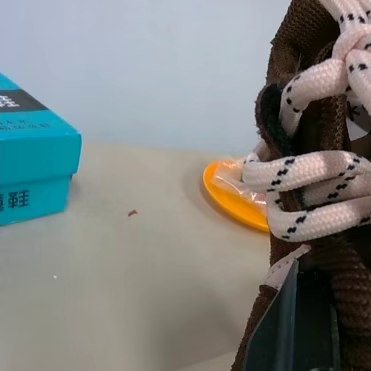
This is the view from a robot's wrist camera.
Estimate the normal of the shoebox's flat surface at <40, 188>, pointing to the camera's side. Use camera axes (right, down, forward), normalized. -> [0.62, 0.59, -0.51]
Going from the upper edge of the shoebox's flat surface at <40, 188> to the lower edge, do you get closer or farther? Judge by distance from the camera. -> Farther.
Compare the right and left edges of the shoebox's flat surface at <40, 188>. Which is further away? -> The right edge.
